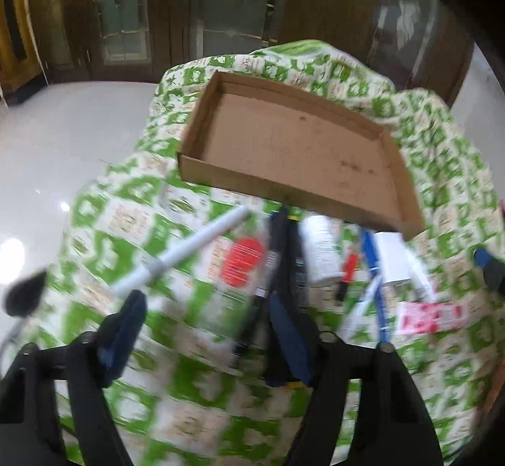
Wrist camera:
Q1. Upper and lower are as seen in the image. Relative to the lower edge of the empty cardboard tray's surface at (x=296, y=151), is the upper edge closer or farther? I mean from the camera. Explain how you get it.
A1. Normal (right, down, forward): (0.24, -0.43, -0.87)
Result: farther

